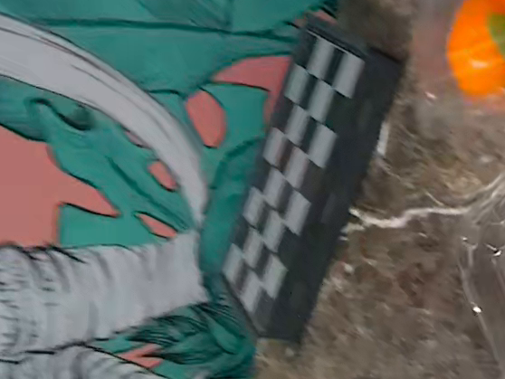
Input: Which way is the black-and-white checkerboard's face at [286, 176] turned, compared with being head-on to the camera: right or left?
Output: Left
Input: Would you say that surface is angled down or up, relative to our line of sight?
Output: Up
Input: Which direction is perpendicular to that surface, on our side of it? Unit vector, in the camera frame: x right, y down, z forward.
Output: (-0.89, -0.25, -0.37)
